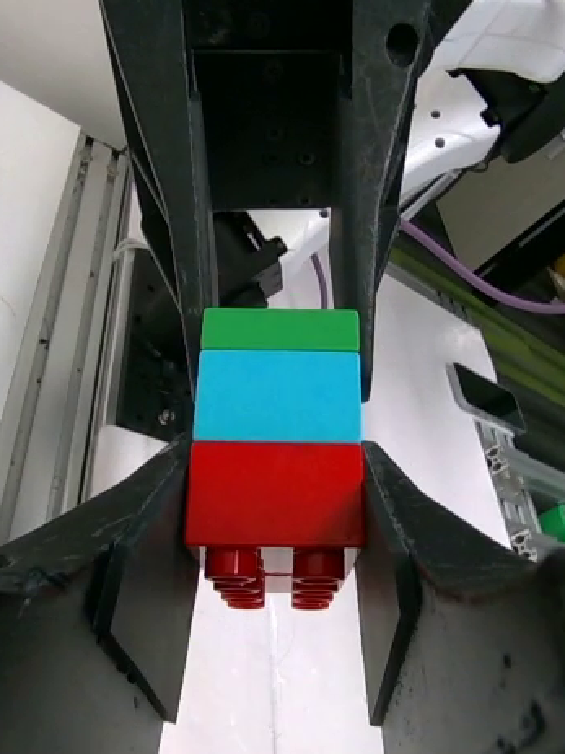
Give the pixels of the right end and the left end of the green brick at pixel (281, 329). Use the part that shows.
(359, 330) and (202, 329)
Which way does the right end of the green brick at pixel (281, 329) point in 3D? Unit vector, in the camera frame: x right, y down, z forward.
x=1.00, y=0.01, z=-0.03
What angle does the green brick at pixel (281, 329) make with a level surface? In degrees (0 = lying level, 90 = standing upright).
38 degrees
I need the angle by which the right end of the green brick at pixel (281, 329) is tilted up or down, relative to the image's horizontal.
Down by 1 degree
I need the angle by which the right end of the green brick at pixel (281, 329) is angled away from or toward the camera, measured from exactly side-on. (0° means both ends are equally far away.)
Toward by 2 degrees
